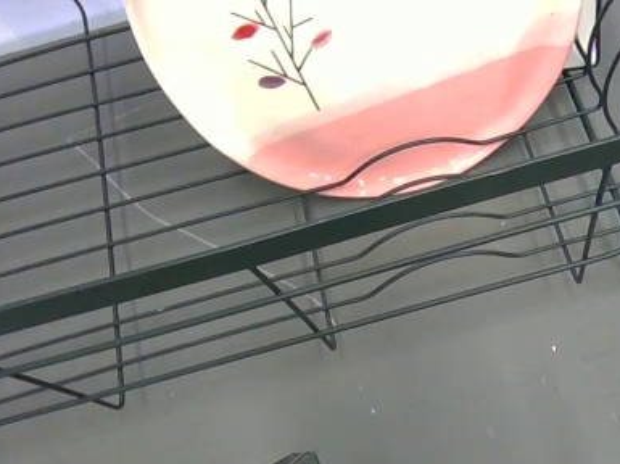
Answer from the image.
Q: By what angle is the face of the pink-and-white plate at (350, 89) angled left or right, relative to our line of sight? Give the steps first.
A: Normal (right, down, forward): x=0.07, y=0.67, z=-0.74
Result: 7 deg right
